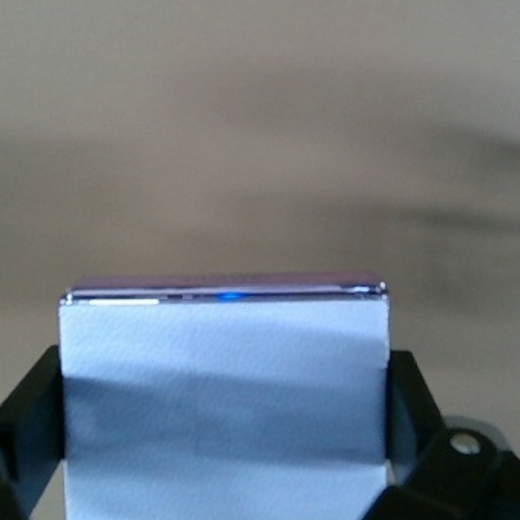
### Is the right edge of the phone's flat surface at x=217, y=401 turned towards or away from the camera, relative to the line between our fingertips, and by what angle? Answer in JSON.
{"direction": "away", "degrees": 2}

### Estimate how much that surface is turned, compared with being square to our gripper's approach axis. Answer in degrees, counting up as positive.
3

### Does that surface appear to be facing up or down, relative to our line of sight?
Down

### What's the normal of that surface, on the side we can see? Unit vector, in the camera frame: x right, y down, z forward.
(0.02, 0.23, -0.97)

